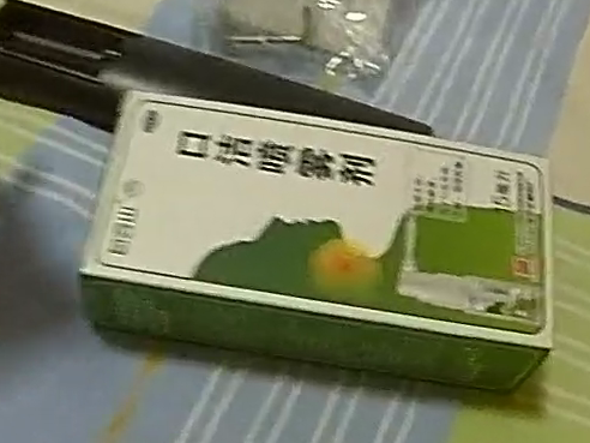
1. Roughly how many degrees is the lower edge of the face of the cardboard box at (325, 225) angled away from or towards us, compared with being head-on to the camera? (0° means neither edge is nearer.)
Towards by 30°
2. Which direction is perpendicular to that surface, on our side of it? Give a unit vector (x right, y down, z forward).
(0.10, -0.50, -0.86)
